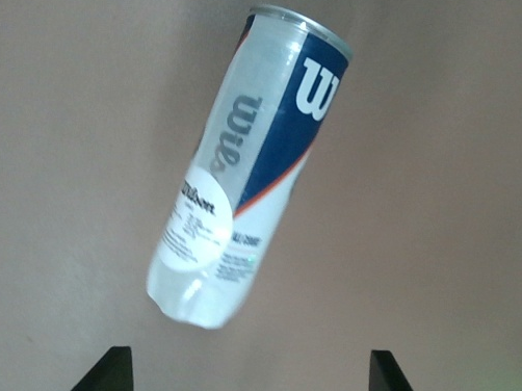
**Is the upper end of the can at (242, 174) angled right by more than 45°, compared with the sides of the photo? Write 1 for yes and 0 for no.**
0

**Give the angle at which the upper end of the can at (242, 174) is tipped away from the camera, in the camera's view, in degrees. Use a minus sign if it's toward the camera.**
-7

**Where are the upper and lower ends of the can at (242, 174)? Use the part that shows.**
(303, 15) and (185, 324)

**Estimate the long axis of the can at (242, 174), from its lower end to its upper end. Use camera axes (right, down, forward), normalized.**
[0.36, -0.92, -0.14]

